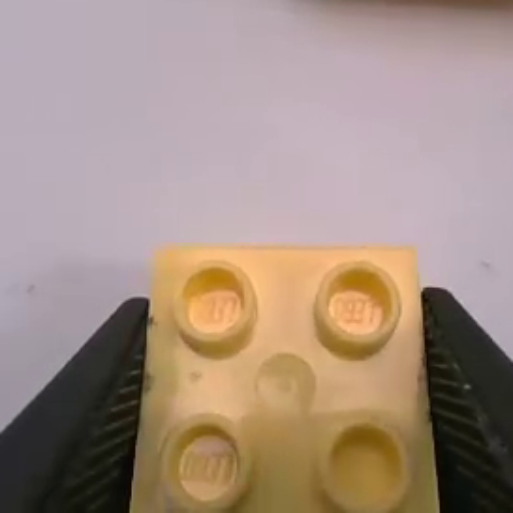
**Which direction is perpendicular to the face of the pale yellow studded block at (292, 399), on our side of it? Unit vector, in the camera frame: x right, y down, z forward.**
(-0.04, -0.23, -0.97)

